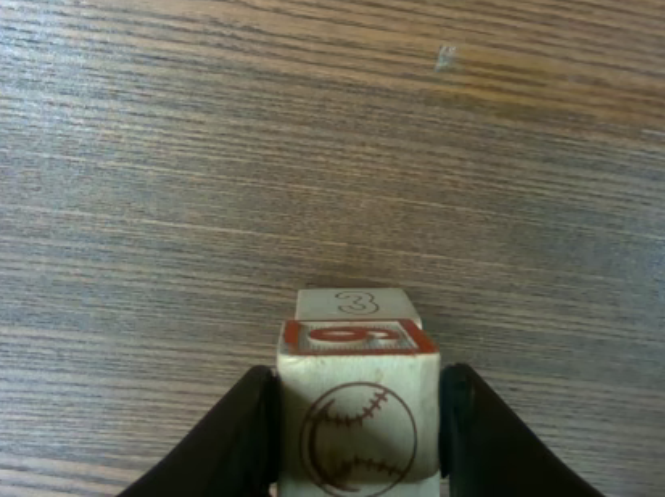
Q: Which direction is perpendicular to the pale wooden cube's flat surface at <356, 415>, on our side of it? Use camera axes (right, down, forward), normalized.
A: (0.00, 0.10, -1.00)
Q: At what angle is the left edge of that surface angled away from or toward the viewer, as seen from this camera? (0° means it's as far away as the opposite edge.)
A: 3° toward the viewer
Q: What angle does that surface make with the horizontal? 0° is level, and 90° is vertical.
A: 5°
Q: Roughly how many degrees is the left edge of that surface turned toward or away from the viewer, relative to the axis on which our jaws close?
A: 3° toward the viewer
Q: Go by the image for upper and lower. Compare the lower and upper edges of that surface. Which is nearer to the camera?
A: the upper edge
